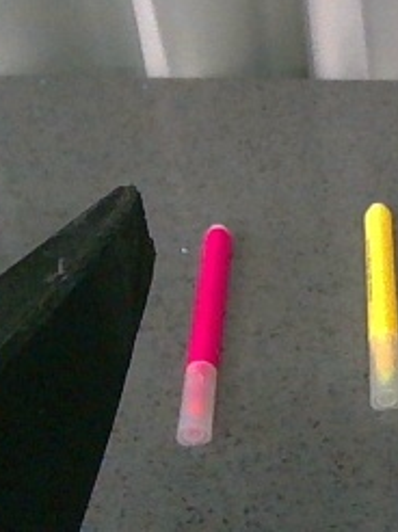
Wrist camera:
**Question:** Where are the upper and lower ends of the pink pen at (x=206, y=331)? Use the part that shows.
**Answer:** (x=219, y=225) and (x=192, y=444)

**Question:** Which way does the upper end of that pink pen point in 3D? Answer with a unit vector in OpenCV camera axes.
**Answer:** x=0.08, y=-0.70, z=0.71

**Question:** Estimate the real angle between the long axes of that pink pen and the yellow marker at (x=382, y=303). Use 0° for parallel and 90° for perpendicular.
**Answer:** 2 degrees.

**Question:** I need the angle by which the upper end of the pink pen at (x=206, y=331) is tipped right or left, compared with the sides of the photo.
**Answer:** 7 degrees right.

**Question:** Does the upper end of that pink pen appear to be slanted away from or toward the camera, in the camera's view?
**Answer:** Away.

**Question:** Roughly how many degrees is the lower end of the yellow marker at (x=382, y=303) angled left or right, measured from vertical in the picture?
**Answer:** 3 degrees right.

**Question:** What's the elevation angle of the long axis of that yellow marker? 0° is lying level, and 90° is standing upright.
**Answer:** 1 degree.

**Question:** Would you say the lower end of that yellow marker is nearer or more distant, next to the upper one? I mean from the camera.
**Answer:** Nearer.

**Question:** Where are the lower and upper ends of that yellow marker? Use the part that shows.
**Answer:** (x=388, y=409) and (x=377, y=204)

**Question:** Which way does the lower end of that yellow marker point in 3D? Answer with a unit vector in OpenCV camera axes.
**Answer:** x=-0.12, y=0.71, z=-0.70

